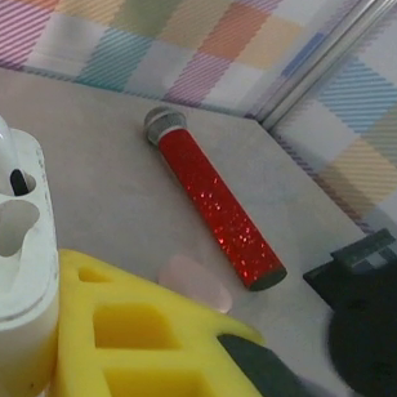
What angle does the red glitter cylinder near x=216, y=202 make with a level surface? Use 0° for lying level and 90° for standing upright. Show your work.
Ends: lower x=272, y=285; upper x=166, y=129
Axis, upper to lower (right, down, forward): x=0.47, y=0.77, z=-0.43
Up: x=0.60, y=-0.66, z=-0.45
Result: 2 degrees.
